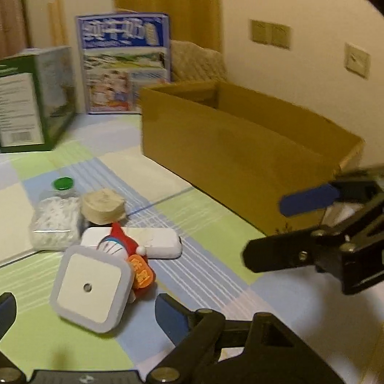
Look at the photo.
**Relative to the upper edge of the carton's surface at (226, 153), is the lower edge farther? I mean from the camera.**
Yes

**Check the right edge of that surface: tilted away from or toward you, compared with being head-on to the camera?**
Toward me

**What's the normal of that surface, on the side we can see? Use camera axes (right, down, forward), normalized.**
x=-0.70, y=0.33, z=-0.63

